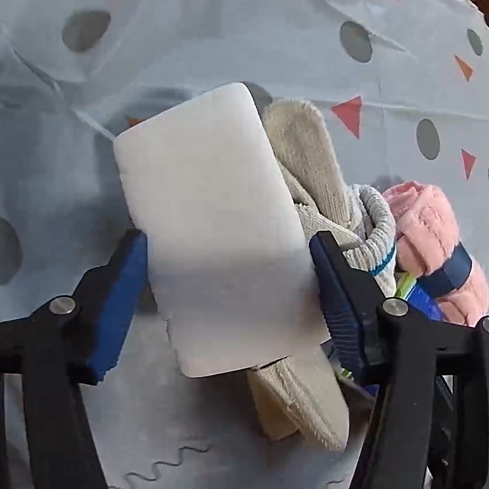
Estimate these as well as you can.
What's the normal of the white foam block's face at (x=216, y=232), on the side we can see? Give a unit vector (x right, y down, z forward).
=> (-0.10, 0.02, -1.00)
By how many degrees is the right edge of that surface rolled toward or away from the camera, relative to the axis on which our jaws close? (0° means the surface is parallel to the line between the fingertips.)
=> toward by 9°
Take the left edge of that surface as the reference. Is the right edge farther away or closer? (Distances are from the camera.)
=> closer
